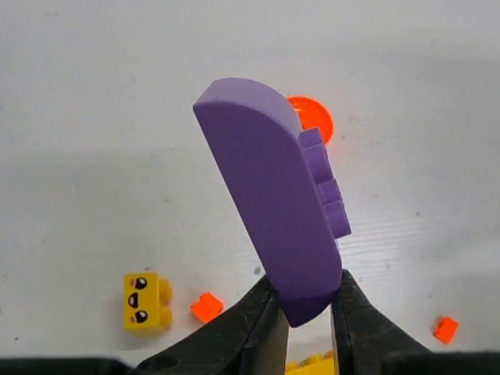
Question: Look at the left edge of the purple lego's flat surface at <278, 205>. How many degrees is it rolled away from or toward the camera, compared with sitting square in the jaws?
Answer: 0°

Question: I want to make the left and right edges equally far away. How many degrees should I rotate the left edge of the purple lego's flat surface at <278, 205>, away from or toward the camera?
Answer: turn it 5° toward the camera

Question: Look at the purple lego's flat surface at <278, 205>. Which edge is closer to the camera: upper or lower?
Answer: the upper edge

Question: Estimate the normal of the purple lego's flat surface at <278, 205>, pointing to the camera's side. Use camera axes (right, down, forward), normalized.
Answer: [-0.15, 0.33, -0.93]

